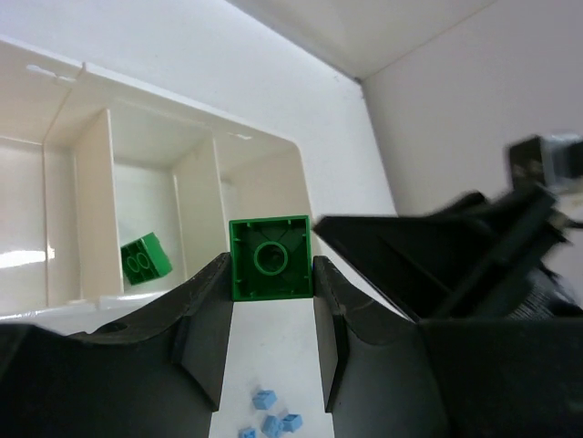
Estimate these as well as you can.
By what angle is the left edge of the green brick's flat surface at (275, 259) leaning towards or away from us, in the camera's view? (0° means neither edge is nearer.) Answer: 8° away from us
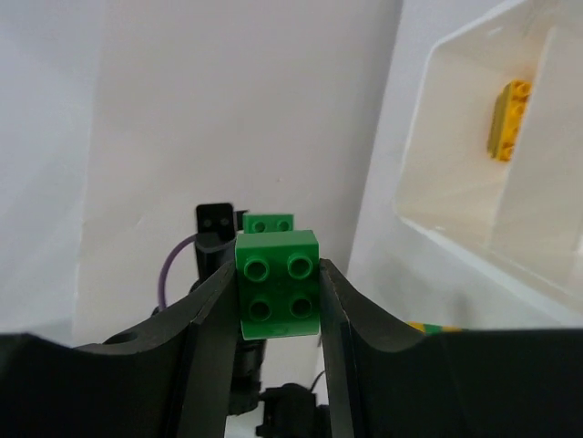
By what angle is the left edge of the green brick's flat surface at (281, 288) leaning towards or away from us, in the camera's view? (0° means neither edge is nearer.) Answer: 2° away from us
